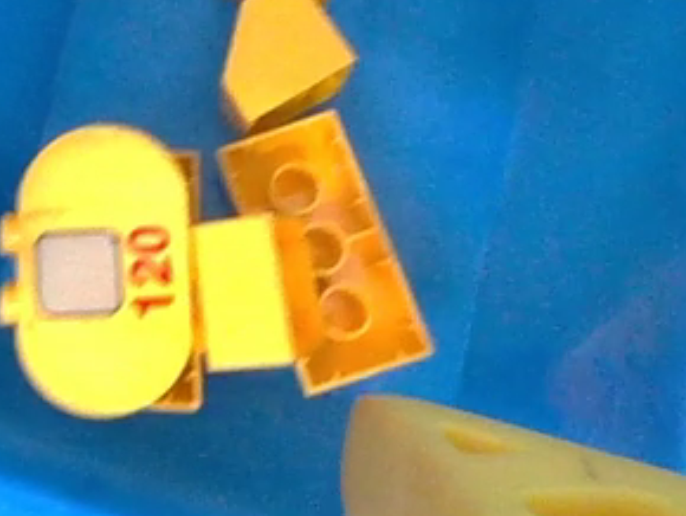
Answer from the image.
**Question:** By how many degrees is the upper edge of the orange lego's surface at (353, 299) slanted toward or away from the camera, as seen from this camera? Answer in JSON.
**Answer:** {"direction": "away", "degrees": 4}

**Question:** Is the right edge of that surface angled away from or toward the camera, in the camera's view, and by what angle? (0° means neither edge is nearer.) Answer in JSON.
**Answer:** {"direction": "away", "degrees": 8}

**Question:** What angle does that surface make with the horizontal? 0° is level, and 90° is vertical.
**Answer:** 3 deg

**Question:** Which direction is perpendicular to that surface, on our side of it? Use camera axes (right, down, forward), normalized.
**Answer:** [0.12, -0.11, -0.99]

